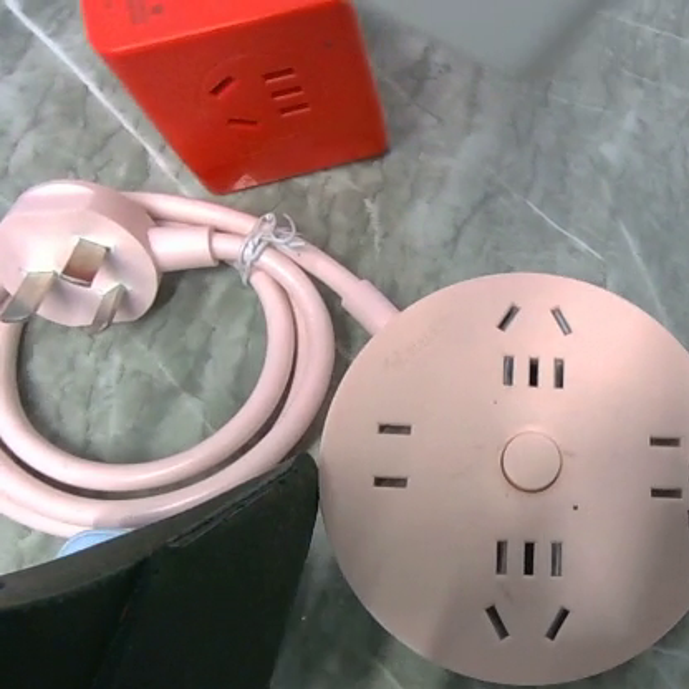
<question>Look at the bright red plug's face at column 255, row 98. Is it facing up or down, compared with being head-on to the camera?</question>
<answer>down</answer>
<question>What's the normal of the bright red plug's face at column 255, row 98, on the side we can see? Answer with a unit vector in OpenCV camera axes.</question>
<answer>[0.23, 0.89, -0.38]</answer>
